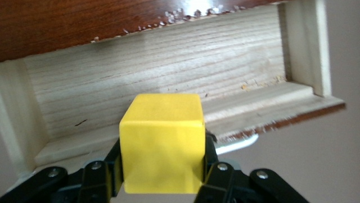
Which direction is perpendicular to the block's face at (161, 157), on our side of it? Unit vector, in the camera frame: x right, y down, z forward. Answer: (-0.04, 0.31, -0.95)
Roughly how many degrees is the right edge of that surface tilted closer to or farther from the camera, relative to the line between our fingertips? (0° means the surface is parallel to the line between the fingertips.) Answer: 2° closer to the camera
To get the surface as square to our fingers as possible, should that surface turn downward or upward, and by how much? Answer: turn it 3° upward
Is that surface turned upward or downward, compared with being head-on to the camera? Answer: downward
